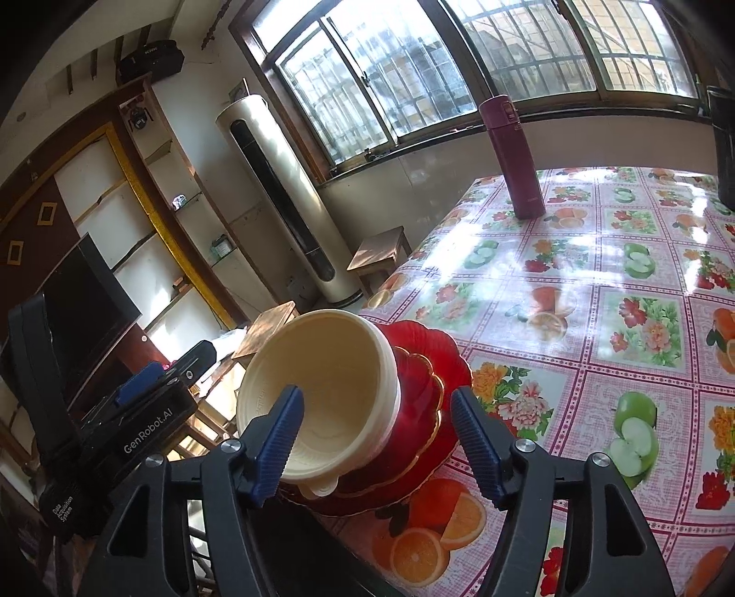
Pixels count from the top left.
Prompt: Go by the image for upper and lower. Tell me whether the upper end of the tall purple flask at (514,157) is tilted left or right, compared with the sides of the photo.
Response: Left

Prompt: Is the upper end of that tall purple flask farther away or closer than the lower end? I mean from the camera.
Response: Closer

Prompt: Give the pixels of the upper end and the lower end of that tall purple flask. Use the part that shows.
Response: (489,98) and (532,218)

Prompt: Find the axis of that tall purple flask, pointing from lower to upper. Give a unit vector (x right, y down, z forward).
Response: (-0.48, -0.75, -0.46)

